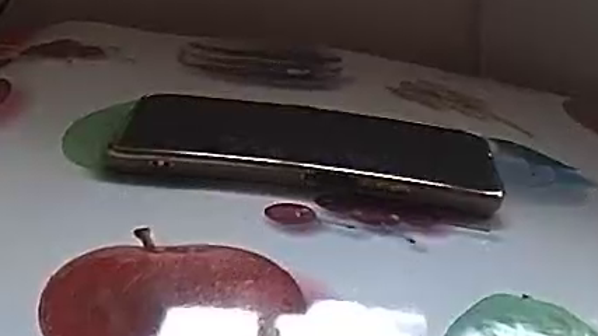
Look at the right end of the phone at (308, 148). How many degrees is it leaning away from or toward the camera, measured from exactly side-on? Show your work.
Ends: right (505, 184); left (109, 127)
Axis, left to right (right, down, forward): x=0.99, y=0.16, z=-0.05
Result: toward by 3 degrees

